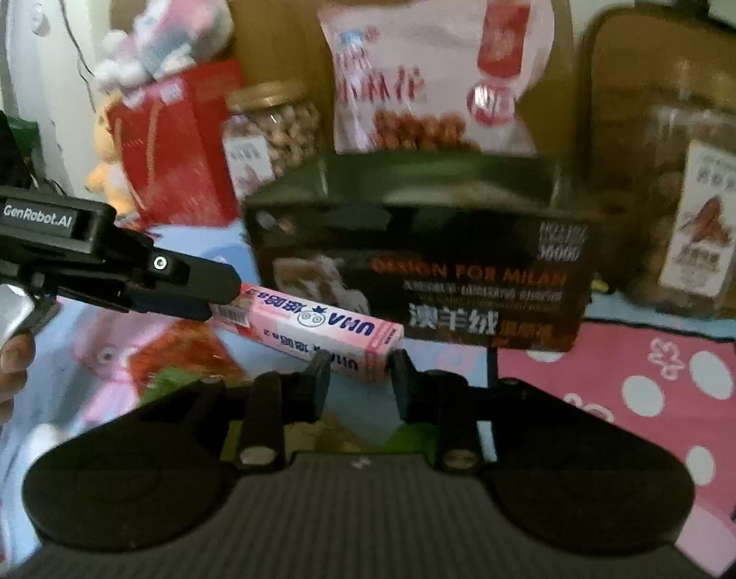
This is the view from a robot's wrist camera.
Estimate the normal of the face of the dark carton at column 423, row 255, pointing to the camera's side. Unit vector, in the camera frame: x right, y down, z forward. [-0.31, 0.55, -0.78]
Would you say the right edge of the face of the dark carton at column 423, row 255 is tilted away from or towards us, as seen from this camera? Towards.
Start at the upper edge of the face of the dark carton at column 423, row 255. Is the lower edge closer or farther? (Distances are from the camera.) Farther.
